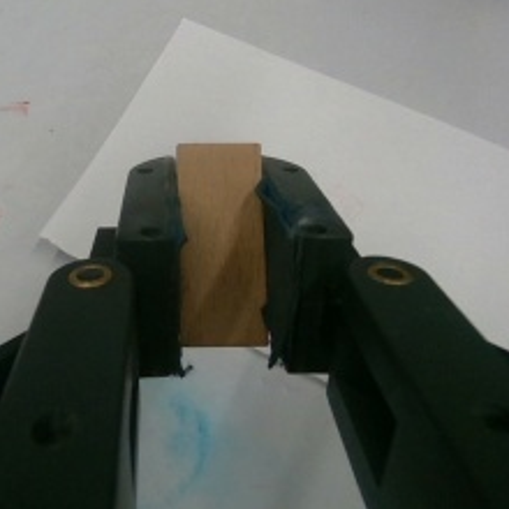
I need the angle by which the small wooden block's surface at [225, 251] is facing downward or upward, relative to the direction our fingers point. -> Up by 18 degrees
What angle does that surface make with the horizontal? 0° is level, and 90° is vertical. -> 17 degrees
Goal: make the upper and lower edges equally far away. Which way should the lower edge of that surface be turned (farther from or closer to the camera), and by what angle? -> Turn it closer to the camera by 1 degree
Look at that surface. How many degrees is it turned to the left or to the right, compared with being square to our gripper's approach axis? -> Right by 1 degree
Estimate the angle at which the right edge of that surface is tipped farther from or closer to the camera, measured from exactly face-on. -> Farther by 5 degrees
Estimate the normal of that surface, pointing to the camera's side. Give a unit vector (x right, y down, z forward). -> x=0.15, y=0.02, z=-0.99
